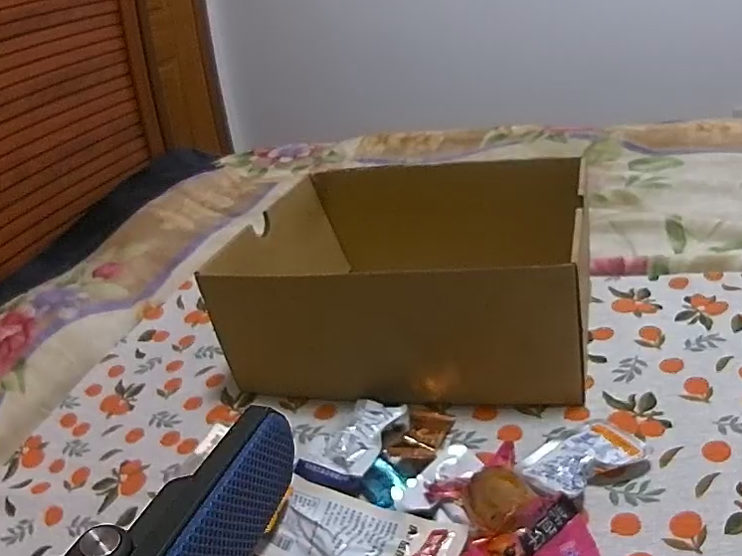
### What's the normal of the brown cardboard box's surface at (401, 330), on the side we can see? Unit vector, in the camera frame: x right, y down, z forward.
(-0.31, 0.51, -0.80)

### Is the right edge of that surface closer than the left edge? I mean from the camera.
Yes.

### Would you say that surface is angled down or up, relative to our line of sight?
Down.

